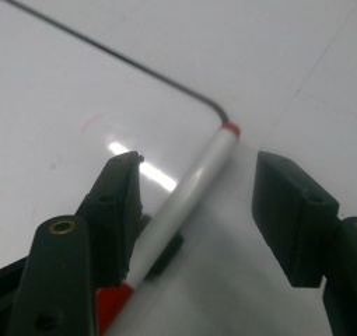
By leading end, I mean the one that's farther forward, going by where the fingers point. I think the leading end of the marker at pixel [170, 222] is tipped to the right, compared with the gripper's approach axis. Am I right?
yes
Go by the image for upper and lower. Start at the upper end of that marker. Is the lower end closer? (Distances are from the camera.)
yes
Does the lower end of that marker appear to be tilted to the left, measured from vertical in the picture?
yes
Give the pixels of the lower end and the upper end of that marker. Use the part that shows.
[97, 332] and [234, 124]
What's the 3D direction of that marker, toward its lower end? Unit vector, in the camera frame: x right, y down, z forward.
(-0.52, 0.73, -0.45)
